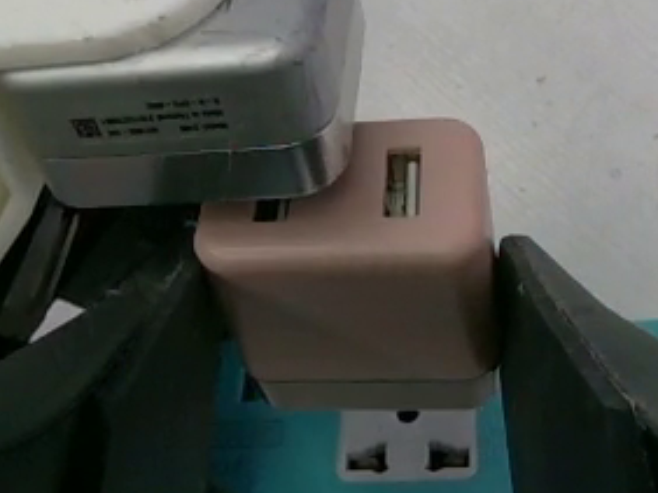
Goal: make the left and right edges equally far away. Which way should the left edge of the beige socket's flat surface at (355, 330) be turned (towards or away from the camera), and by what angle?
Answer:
Turn it towards the camera by 8 degrees.
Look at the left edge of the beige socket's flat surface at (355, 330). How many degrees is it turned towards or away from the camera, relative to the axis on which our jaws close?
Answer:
Away by 4 degrees.
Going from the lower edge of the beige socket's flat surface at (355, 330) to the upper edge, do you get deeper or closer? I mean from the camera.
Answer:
Closer.
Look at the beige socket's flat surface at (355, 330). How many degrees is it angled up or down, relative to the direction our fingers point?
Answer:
Up by 6 degrees.
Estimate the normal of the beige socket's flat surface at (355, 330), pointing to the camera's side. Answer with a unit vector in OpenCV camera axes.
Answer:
[-0.09, 0.77, -0.63]
